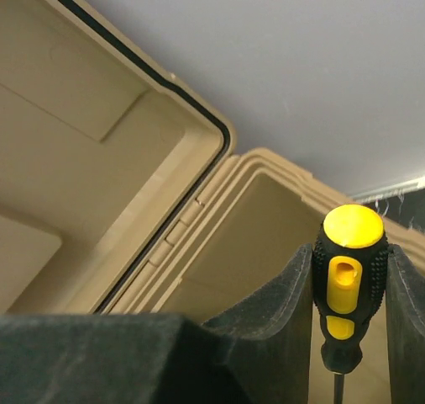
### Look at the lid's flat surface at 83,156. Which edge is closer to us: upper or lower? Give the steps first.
Normal (right, down, forward): x=0.49, y=0.36, z=-0.80
Result: the upper edge

